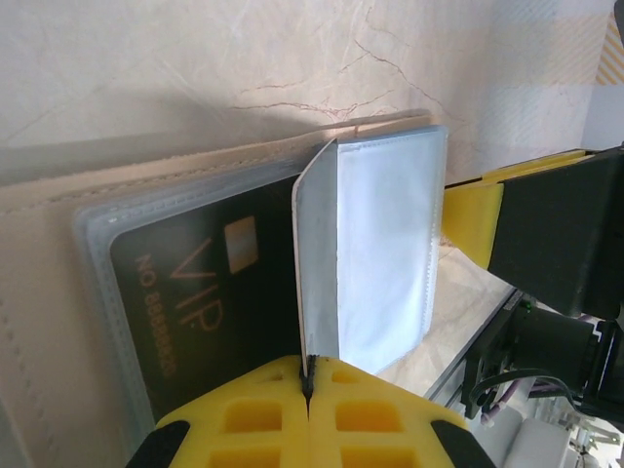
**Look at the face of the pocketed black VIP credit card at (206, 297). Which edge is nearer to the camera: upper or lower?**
The upper edge.

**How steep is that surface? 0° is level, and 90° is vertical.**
1°.

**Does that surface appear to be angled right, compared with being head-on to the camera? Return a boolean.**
True

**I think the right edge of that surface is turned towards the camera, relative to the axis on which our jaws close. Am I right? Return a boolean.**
False

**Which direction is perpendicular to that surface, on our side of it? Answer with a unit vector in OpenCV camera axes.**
x=0.74, y=0.21, z=-0.64

